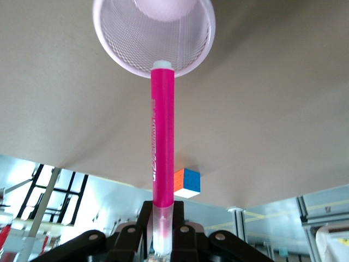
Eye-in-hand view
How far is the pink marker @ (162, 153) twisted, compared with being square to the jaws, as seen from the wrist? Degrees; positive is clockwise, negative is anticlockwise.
2
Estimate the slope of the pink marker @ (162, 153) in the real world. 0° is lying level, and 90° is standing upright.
46 degrees.
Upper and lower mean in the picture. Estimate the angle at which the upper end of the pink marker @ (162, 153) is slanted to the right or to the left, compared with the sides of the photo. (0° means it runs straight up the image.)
0 degrees.
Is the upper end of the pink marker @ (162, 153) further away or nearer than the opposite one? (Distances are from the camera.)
Nearer.
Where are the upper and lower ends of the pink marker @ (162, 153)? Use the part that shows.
(163, 60) and (162, 254)
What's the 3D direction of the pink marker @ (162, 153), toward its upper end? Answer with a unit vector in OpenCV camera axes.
x=0.02, y=-0.98, z=-0.19
